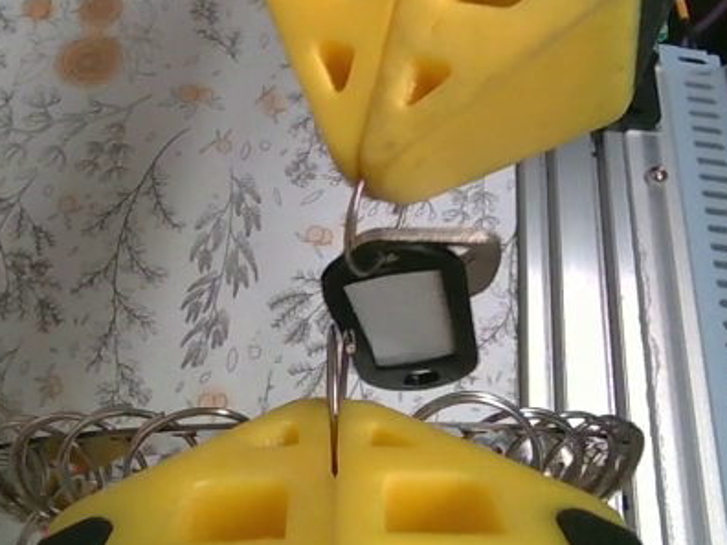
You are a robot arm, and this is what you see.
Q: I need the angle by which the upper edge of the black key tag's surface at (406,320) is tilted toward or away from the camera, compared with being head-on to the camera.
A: toward by 49°
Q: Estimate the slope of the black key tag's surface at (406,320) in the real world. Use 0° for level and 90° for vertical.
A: 67°
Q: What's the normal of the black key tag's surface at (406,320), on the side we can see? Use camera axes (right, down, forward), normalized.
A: x=0.03, y=0.71, z=-0.70
